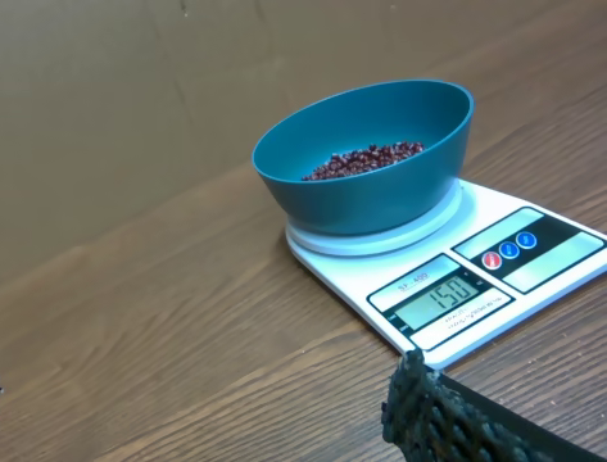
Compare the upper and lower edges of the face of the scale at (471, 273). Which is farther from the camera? Upper
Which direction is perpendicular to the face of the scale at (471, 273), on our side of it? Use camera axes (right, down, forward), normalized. x=-0.18, y=-0.75, z=-0.64
